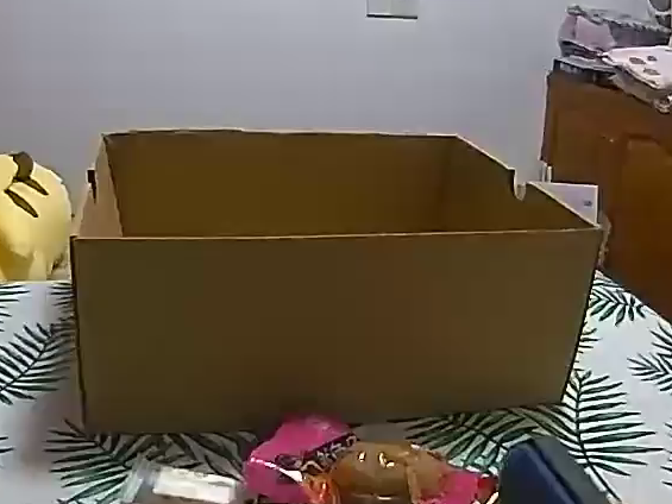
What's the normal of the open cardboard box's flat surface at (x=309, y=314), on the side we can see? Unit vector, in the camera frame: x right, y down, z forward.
[0.25, 0.41, -0.88]
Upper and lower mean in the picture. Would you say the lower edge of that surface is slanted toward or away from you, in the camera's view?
Away from me.
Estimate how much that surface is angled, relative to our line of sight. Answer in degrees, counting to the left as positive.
-14
